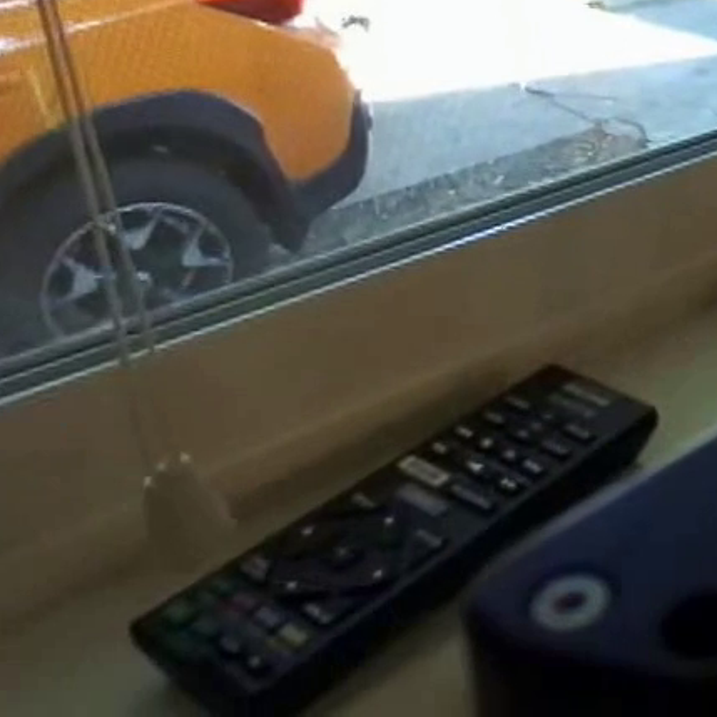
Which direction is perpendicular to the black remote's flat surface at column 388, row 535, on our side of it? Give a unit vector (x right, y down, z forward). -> (-0.16, -0.83, -0.54)
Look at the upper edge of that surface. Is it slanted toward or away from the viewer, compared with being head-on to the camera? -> away
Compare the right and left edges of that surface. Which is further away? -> left
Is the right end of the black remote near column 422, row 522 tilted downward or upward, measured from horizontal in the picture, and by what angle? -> 34° up
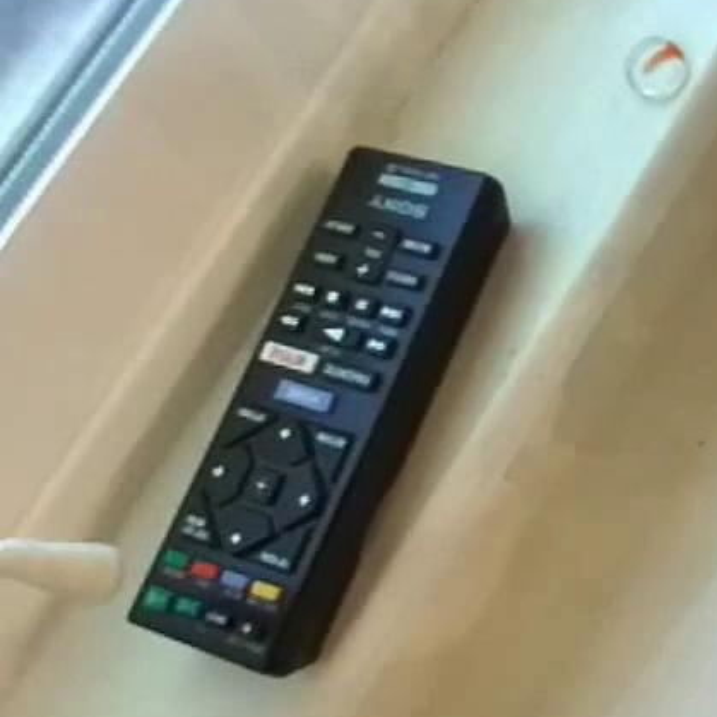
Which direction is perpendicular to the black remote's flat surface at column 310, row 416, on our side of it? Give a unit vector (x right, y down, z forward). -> (-0.64, -0.34, -0.69)
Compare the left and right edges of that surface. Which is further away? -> left
